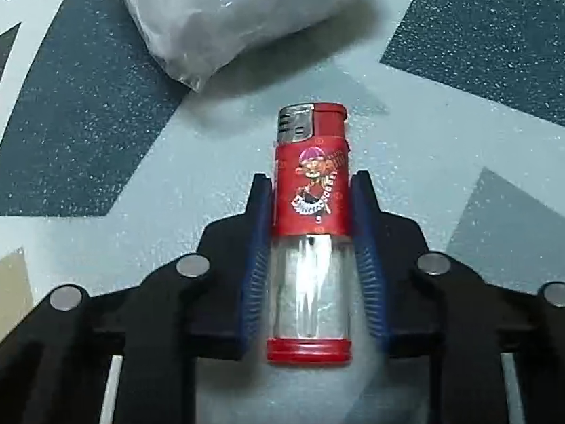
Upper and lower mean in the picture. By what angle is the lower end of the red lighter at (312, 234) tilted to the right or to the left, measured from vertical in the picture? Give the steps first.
Ends: lower (306, 364); upper (317, 103)
Result: 2° left
